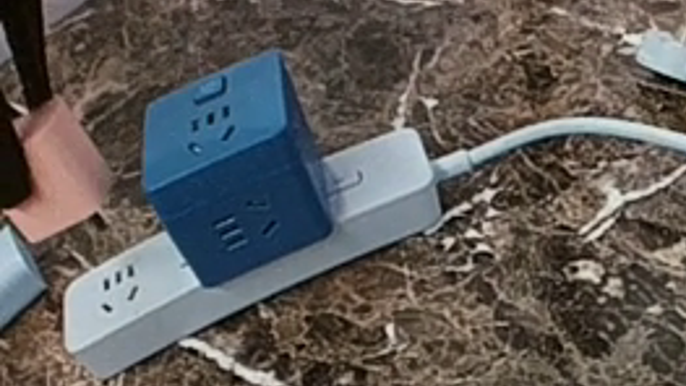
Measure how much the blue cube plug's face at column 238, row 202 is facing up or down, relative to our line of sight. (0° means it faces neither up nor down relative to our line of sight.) 40 deg down
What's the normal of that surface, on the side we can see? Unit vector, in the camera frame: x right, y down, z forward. [0.15, 0.64, -0.75]
